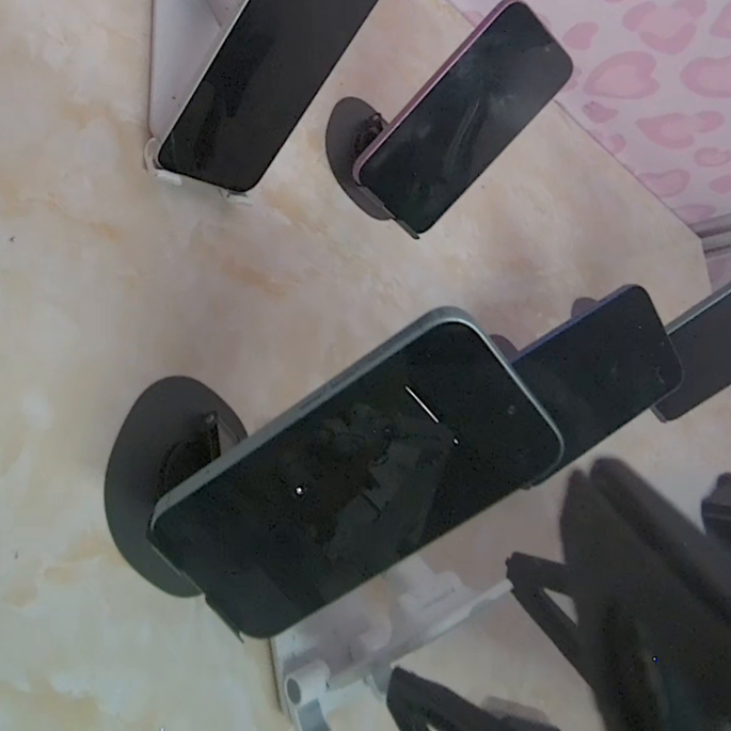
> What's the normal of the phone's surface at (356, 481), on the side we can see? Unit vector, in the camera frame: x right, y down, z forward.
(0.07, 0.56, -0.82)
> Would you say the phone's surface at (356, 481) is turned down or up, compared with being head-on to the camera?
Down.
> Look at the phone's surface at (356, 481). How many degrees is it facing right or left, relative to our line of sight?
4 deg right.
